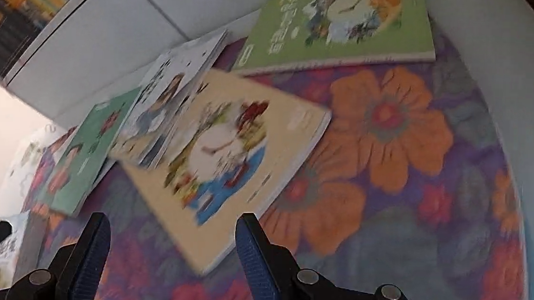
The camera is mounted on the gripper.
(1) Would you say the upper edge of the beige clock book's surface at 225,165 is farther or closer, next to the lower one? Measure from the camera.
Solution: Farther.
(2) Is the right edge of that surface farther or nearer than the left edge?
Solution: Nearer.
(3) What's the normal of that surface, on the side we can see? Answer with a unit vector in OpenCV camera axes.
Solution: x=-0.42, y=-0.47, z=-0.78
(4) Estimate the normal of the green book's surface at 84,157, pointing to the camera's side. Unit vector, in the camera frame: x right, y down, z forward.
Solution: x=-0.43, y=-0.55, z=-0.71
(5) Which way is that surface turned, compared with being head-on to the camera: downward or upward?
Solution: Up.
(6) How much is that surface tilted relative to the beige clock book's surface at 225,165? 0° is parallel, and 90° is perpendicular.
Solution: 6°.
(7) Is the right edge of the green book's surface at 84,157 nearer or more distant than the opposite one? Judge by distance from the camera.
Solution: Nearer.
